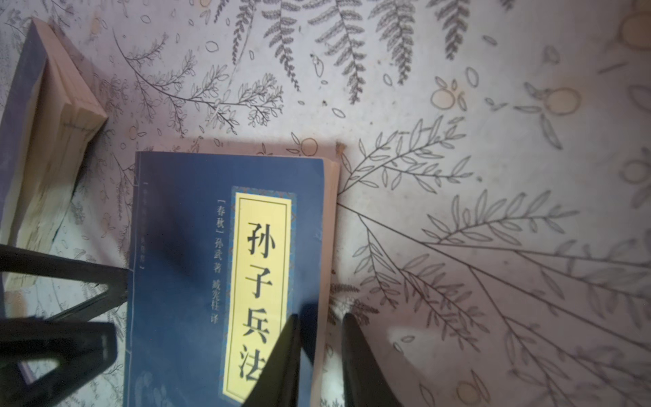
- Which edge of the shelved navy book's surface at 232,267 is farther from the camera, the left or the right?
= The left edge.
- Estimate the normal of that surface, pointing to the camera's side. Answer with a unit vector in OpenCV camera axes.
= x=-0.38, y=-0.01, z=-0.93
